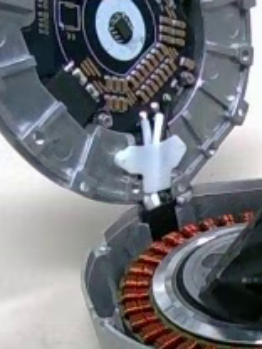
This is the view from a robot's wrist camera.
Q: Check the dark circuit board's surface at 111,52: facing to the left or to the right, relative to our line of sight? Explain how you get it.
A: Normal (right, down, forward): (0.57, 0.14, -0.81)
Result: to the right
